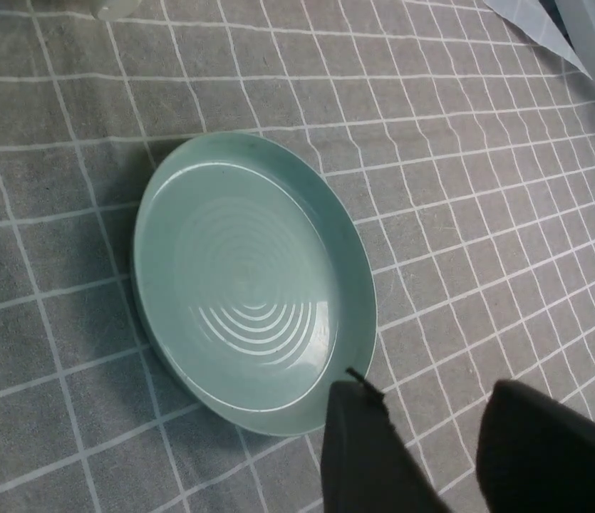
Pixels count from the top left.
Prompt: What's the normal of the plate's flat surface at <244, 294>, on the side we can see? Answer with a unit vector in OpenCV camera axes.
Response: (0.73, -0.26, -0.64)

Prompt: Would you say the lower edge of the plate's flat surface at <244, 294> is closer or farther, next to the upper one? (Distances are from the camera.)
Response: Closer

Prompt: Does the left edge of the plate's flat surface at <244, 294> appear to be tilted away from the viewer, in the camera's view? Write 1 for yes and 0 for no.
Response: 0

